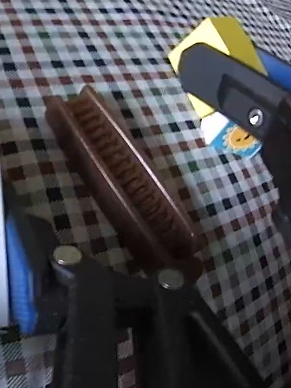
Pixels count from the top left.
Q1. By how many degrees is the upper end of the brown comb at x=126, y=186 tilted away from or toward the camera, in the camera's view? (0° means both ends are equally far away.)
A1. Away from the camera by 10°

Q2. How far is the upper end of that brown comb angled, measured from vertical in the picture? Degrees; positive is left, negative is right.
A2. 35

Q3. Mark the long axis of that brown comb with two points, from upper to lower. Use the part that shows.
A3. x=54, y=93 and x=189, y=283

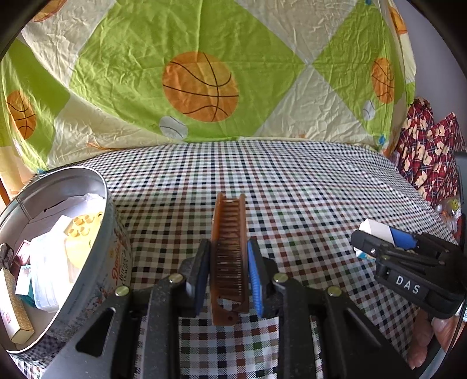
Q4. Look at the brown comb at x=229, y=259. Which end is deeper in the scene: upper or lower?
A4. The upper end

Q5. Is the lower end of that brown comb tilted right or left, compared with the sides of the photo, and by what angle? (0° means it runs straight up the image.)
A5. Right by 1°

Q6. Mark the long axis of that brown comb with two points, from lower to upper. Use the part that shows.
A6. x=230, y=325 and x=228, y=192

